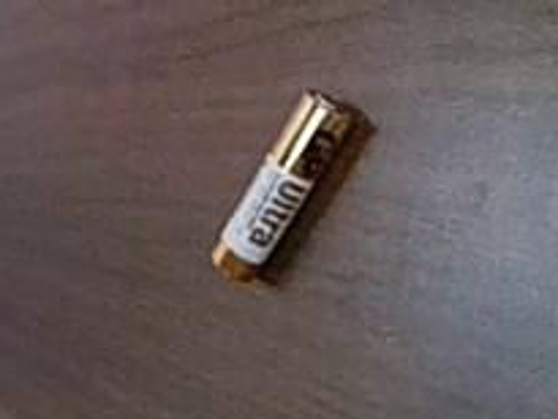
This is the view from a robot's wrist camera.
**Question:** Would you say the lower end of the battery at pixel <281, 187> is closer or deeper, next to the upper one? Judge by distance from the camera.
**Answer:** deeper

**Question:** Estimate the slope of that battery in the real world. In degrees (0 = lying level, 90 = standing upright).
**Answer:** 2 degrees

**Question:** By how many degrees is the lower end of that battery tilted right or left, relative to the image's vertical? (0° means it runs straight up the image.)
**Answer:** 31 degrees left

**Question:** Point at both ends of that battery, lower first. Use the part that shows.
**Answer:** <227, 275> and <334, 99>

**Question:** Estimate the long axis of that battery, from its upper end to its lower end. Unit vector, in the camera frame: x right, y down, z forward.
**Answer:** x=-0.52, y=0.79, z=0.32

